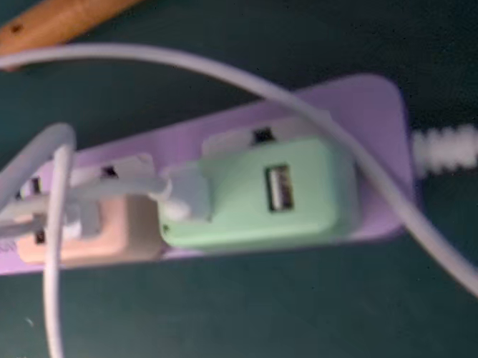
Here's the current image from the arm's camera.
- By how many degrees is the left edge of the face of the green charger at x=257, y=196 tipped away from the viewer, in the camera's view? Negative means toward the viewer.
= 6
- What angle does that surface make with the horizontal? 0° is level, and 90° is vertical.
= 4 degrees
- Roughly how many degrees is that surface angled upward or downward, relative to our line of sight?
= up by 3 degrees
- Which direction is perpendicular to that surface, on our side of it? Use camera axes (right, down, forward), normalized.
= (-0.12, -0.08, -0.99)
